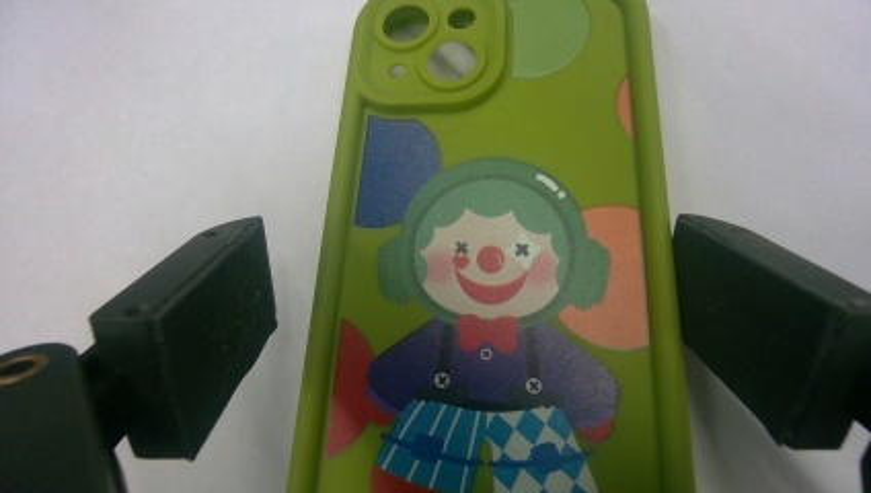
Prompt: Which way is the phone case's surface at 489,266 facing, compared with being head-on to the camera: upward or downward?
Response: Up

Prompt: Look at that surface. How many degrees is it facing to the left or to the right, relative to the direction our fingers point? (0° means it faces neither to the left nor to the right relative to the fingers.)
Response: 9 deg left

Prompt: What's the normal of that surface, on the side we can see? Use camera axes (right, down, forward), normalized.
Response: [-0.12, -0.30, -0.94]

